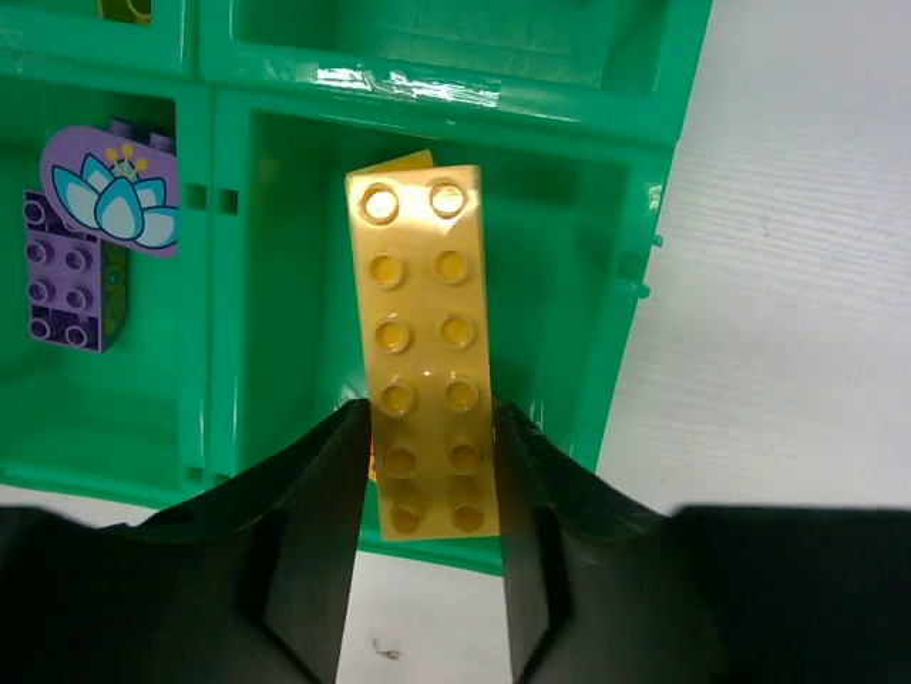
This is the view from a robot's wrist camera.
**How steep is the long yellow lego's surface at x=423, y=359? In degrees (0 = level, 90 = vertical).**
9°

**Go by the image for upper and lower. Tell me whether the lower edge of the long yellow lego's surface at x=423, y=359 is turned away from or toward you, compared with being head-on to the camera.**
Away

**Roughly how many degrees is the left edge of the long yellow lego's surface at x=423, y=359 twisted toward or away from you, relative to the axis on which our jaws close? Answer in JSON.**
{"direction": "away", "degrees": 2}

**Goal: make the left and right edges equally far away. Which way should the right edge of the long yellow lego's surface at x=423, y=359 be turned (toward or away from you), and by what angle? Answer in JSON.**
{"turn": "away", "degrees": 5}

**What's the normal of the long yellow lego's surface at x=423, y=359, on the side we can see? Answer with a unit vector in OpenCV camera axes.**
x=-0.03, y=0.14, z=-0.99

